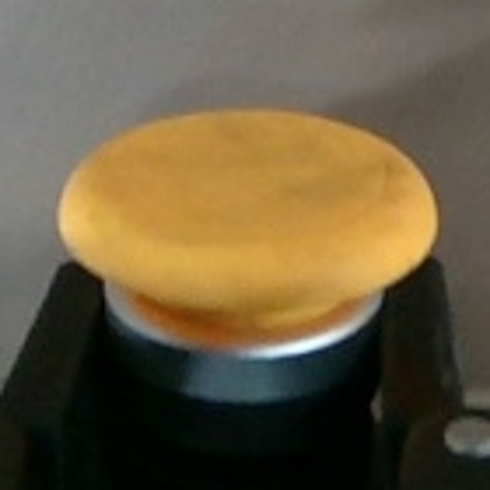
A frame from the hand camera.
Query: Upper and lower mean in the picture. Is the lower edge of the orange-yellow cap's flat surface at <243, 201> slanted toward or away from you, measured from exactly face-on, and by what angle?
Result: 56 degrees toward me
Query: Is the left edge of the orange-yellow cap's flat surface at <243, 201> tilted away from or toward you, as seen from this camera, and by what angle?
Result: 8 degrees away from me
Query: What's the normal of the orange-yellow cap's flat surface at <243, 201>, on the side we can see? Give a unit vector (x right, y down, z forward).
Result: x=-0.08, y=-0.81, z=-0.58
